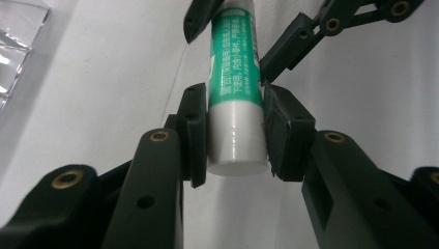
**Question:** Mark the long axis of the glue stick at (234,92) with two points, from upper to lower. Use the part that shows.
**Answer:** (230,0) and (237,175)

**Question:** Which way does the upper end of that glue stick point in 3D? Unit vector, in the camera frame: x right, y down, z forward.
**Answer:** x=-0.01, y=-0.94, z=0.35

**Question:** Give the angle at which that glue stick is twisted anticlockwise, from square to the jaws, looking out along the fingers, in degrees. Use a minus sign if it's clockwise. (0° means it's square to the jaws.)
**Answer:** 1

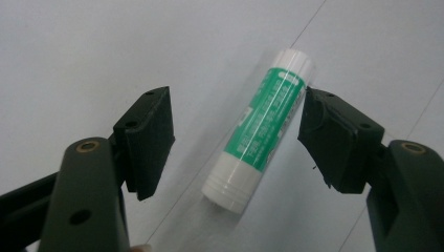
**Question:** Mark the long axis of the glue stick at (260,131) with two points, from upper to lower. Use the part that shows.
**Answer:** (298,51) and (223,208)

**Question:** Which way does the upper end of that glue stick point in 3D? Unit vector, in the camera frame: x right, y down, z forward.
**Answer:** x=0.45, y=-0.88, z=0.15

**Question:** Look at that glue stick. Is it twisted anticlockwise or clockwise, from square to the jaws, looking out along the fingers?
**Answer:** clockwise

